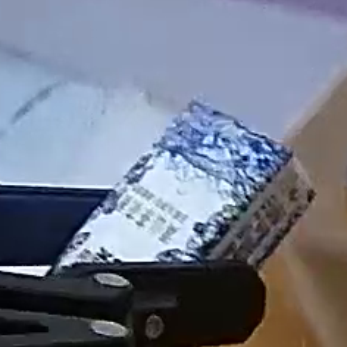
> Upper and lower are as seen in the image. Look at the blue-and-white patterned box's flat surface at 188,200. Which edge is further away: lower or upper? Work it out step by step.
Normal (right, down, forward): x=-0.43, y=-0.67, z=-0.61
Result: upper
